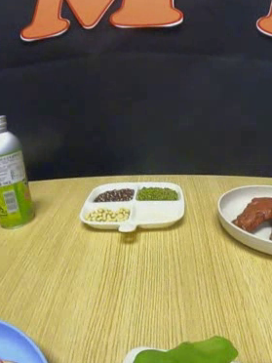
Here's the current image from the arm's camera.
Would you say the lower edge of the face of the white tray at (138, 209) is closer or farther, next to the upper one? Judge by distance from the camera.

closer

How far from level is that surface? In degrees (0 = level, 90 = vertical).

1 degree

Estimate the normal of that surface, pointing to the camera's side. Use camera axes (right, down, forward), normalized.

x=-0.06, y=-0.93, z=-0.35

